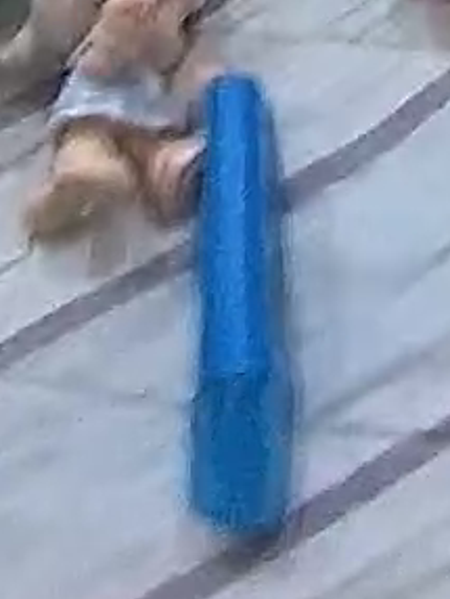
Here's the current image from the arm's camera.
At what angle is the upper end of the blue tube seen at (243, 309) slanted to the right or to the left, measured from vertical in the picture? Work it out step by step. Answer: Ends: upper (240, 76); lower (245, 539)
Result: To the left by 1°
